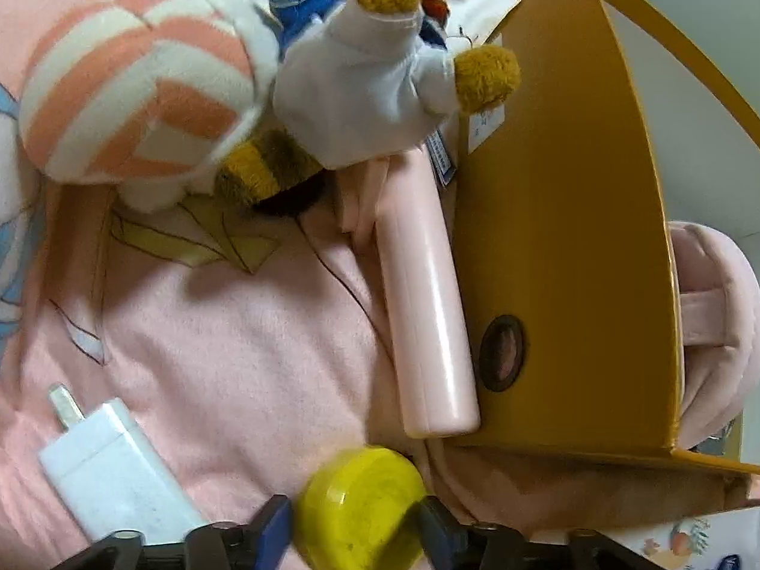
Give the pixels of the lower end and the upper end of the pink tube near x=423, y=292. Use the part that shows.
x=440, y=436 and x=399, y=150
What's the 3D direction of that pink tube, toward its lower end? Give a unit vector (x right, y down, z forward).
x=0.11, y=0.94, z=-0.33
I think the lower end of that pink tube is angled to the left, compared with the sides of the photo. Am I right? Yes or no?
no
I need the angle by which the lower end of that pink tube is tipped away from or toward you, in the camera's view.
20° toward me
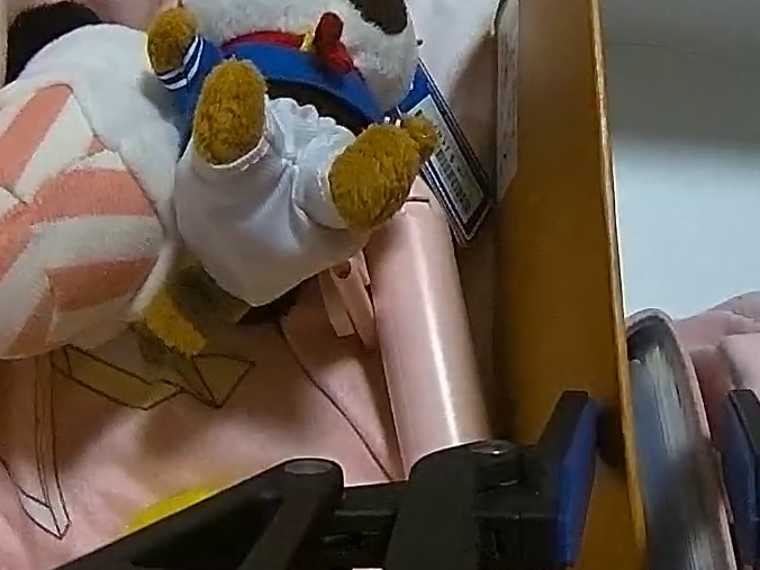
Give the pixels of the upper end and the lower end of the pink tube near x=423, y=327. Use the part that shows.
x=405, y=185 and x=447, y=467
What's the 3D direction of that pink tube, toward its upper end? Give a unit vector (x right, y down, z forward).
x=-0.11, y=-0.94, z=0.33
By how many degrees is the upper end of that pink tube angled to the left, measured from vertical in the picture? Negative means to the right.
8
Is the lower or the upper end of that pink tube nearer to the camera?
the lower end
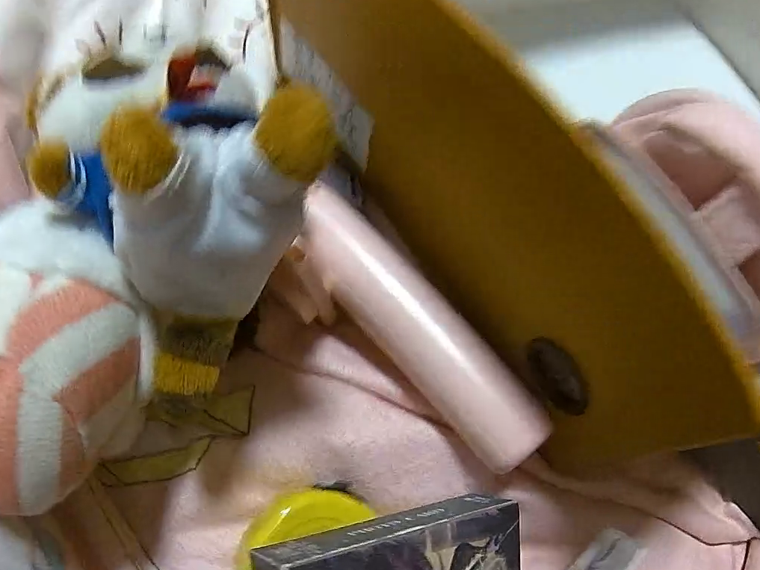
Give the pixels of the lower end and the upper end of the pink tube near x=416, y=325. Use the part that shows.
x=526, y=458 and x=300, y=198
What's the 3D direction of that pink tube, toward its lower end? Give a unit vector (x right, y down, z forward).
x=0.64, y=0.72, z=-0.26
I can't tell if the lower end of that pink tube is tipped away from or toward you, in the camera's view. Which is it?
toward me
